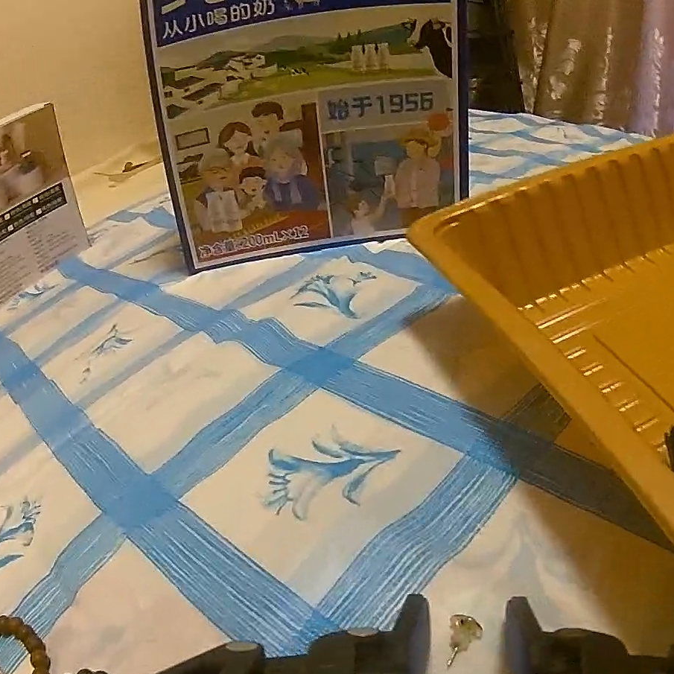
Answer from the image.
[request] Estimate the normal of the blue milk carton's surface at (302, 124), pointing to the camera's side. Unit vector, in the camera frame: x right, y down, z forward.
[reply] (0.02, 0.49, -0.87)
